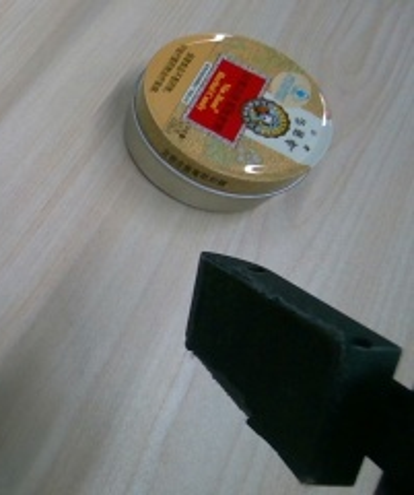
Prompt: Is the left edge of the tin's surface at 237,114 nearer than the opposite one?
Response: Yes.

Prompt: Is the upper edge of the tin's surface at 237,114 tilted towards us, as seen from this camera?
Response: No.

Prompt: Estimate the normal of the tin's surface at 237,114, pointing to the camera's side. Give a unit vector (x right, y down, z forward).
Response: (0.46, -0.40, -0.79)

